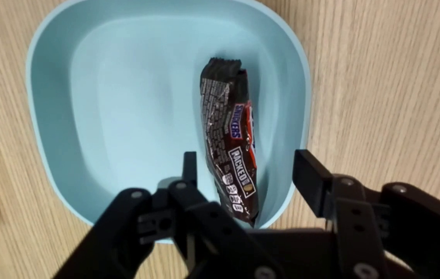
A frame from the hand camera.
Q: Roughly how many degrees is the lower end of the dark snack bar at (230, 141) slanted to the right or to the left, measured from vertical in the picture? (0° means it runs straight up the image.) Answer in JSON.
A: {"direction": "right", "degrees": 8}
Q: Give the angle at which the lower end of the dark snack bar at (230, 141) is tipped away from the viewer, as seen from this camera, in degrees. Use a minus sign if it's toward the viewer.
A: 24
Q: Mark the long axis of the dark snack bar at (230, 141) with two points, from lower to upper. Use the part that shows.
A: (243, 227) and (218, 57)
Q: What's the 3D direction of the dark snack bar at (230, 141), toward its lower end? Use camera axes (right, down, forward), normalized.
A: (0.14, 0.92, 0.36)
